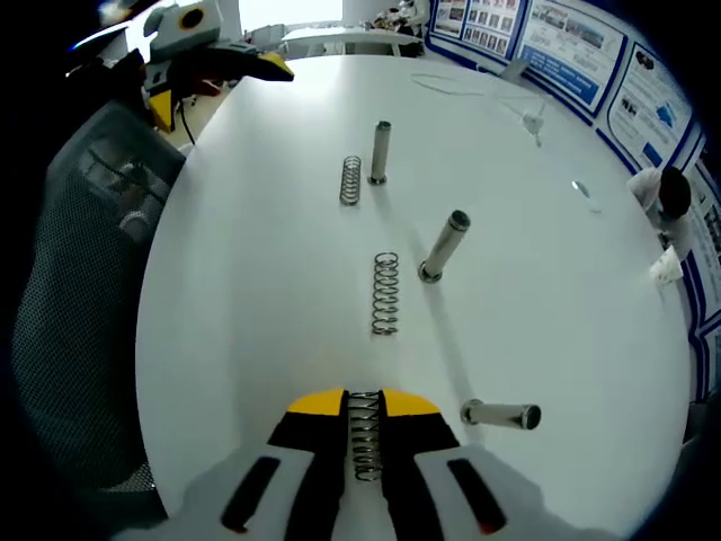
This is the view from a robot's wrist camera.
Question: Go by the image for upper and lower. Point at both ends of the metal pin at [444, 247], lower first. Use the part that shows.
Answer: [424, 281] and [463, 212]

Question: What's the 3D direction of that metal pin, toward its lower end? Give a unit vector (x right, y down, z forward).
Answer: (-0.02, 0.47, 0.88)

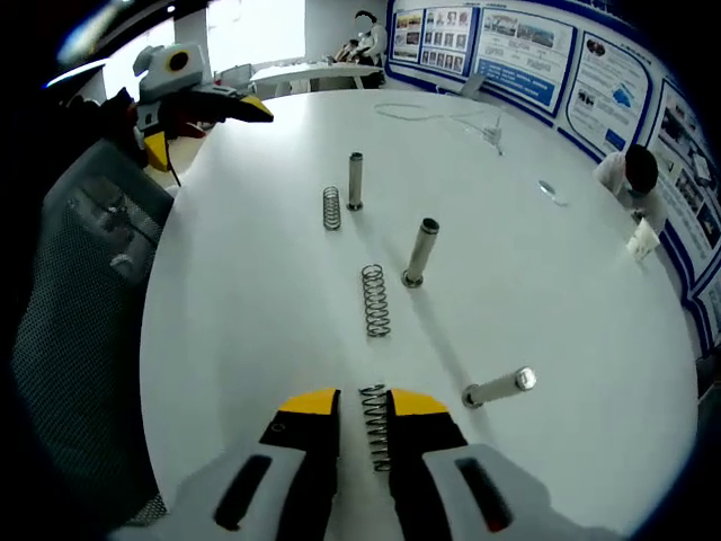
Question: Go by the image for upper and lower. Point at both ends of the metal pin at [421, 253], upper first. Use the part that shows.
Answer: [432, 218] and [409, 287]

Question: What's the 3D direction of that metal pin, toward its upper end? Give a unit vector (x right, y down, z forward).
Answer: (0.02, -0.58, -0.81)

